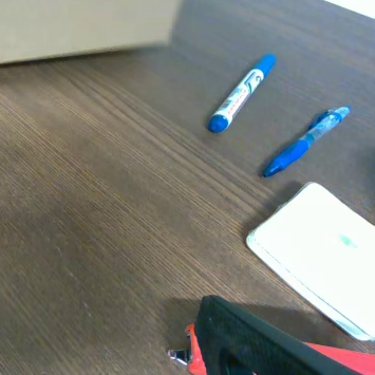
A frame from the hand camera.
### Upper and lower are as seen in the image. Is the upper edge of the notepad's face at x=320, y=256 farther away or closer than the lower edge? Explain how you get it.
Normal (right, down, forward): x=0.35, y=-0.57, z=-0.75
Result: Farther away.

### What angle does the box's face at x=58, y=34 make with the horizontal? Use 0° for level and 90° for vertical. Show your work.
Normal (right, down, forward): x=0.42, y=0.78, z=-0.46
Up: x=0.37, y=-0.59, z=-0.72
Result: 89°.

